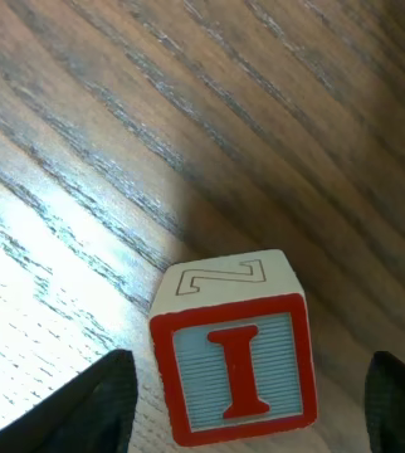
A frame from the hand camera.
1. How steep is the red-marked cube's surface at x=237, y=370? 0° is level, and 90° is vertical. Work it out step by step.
Normal (right, down, forward): x=-0.04, y=0.19, z=-0.98
Up: x=-0.03, y=0.21, z=-0.98
Result: 2°
